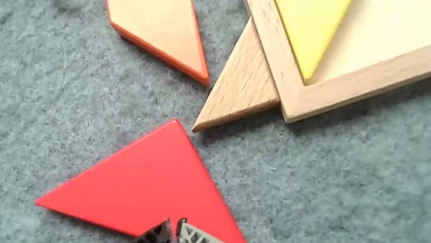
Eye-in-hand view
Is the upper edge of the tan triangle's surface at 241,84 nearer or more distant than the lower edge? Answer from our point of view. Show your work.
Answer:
Normal (right, down, forward): x=-0.05, y=-0.28, z=-0.96
Result: More distant.
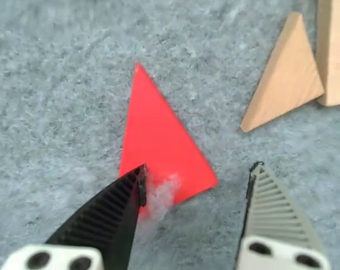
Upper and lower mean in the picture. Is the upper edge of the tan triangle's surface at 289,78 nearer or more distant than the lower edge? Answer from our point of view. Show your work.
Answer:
Normal (right, down, forward): x=0.09, y=0.44, z=-0.89
Result: Nearer.
